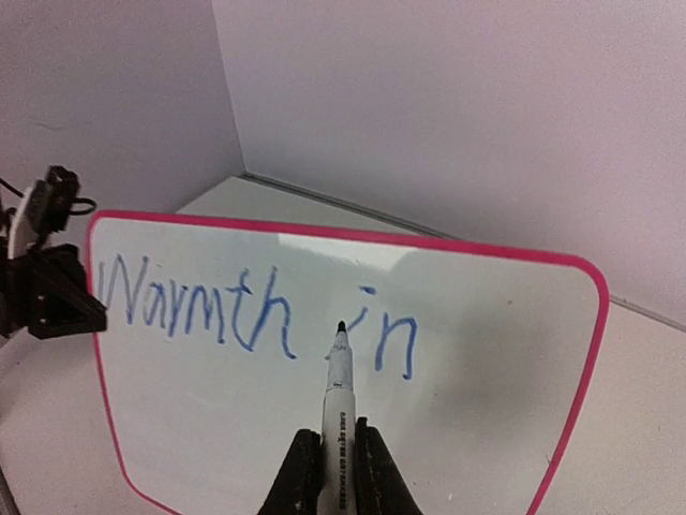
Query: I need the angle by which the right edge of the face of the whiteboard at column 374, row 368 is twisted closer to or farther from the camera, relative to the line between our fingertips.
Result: 17° closer
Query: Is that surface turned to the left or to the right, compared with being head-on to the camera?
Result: Left
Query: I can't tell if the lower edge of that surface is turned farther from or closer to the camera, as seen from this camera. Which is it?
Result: Farther
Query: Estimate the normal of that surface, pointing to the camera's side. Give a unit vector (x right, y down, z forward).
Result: x=-0.27, y=0.13, z=-0.95
